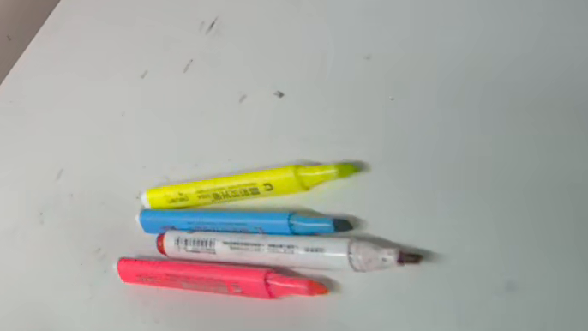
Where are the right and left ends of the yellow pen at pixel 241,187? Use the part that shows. 357,170 and 142,201
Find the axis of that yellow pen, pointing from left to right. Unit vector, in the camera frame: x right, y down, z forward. [0.92, -0.20, -0.33]
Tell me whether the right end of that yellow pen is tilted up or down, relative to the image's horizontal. Up.
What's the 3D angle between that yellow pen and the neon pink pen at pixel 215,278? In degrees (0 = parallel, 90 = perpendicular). 8°.
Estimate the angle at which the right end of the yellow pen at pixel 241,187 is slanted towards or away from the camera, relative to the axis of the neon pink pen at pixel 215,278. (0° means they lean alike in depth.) Away from the camera by 5°.
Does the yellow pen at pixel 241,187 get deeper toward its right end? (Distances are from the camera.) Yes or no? No.
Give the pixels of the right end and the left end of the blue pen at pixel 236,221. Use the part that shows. 351,225 and 139,218
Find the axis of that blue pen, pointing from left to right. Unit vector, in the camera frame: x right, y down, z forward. [0.90, -0.08, -0.42]
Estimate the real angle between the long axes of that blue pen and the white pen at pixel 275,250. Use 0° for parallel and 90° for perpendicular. 2°.
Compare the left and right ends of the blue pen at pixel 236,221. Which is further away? The left end.
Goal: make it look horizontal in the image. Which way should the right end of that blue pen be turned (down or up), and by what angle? Turn it up by 2°.
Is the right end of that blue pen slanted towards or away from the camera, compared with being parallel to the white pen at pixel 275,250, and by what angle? Towards the camera by 2°.
